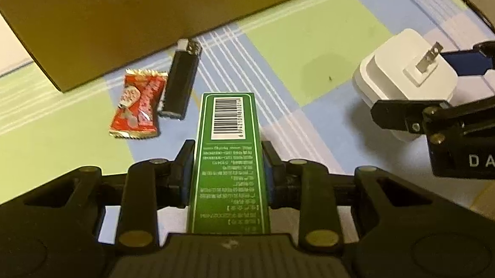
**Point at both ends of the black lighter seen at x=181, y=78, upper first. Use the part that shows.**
x=192, y=39 and x=172, y=118

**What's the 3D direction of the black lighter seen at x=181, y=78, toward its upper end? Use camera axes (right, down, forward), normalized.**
x=0.10, y=-0.92, z=0.38

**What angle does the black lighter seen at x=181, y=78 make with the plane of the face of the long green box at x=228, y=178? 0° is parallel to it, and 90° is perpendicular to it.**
27°

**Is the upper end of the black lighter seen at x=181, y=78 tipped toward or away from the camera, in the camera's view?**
away

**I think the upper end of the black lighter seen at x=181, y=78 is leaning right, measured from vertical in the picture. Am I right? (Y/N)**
Y

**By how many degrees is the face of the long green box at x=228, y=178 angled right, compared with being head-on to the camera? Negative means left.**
-3

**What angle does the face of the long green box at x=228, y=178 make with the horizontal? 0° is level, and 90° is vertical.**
29°

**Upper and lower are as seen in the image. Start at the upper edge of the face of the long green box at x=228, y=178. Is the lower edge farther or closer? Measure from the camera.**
closer

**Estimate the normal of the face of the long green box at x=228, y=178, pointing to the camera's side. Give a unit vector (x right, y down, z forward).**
x=-0.01, y=-0.76, z=-0.65

